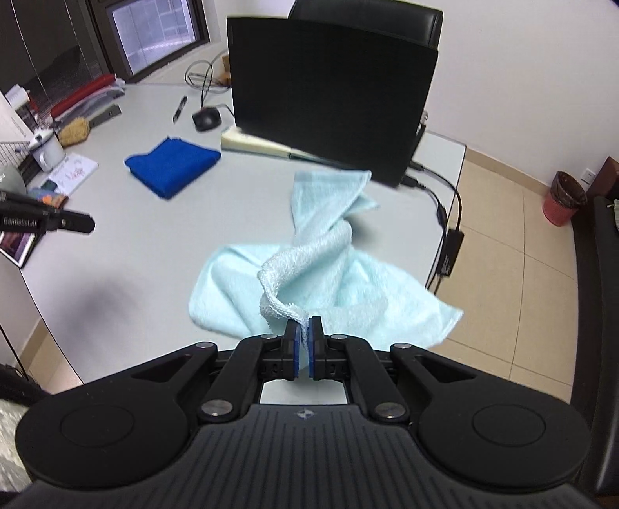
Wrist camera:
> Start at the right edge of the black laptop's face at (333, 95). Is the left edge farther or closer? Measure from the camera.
Farther
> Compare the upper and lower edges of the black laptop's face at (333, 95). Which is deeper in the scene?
The lower edge
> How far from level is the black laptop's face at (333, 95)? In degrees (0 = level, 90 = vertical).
88°
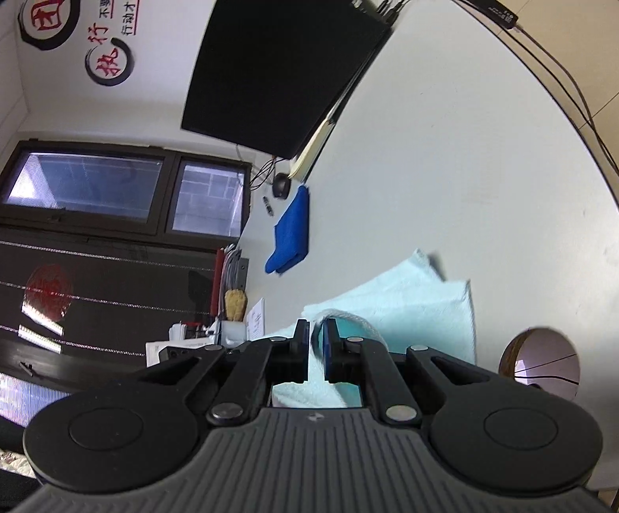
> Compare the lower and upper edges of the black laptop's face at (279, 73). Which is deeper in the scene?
The lower edge
